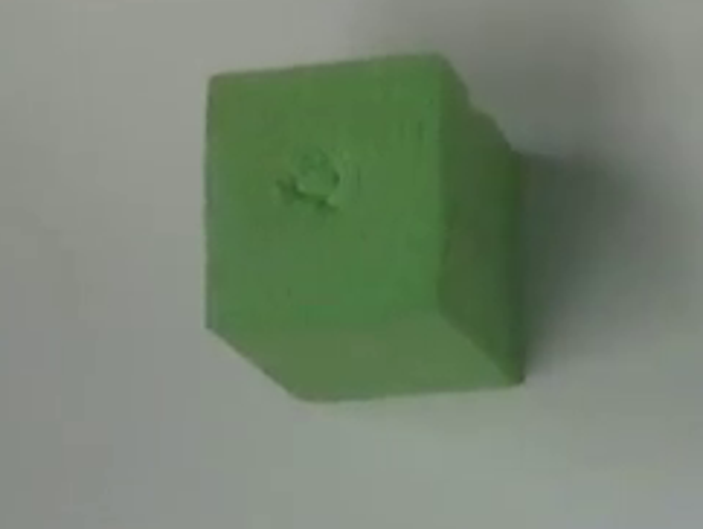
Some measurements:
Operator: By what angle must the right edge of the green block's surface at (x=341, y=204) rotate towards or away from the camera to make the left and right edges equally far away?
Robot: turn it 22° away from the camera
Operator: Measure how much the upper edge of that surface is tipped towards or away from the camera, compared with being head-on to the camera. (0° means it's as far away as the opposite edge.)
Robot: 21° away
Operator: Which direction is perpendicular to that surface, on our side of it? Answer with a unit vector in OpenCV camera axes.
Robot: (-0.35, -0.31, -0.88)
